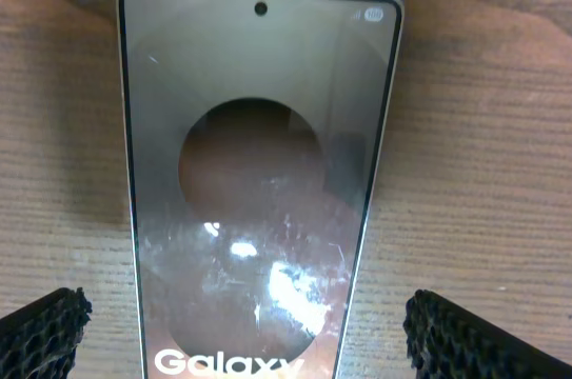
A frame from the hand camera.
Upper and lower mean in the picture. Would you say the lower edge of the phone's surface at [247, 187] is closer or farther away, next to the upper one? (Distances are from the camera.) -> Farther away.
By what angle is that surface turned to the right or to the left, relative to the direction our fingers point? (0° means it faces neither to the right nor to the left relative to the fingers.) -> To the right by 1 degree.
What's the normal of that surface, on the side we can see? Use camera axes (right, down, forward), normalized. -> x=0.13, y=0.34, z=-0.93
